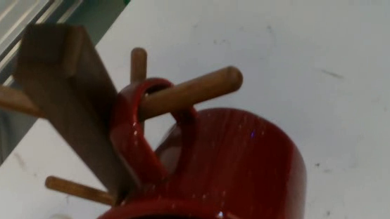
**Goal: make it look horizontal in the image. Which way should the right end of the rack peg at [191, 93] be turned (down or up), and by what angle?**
turn it down by 19°

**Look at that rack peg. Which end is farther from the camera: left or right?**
left

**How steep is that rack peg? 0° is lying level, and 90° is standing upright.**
31°

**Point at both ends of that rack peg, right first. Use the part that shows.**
[242, 75] and [139, 111]

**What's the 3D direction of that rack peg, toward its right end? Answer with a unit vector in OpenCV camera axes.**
[0.76, -0.24, -0.60]

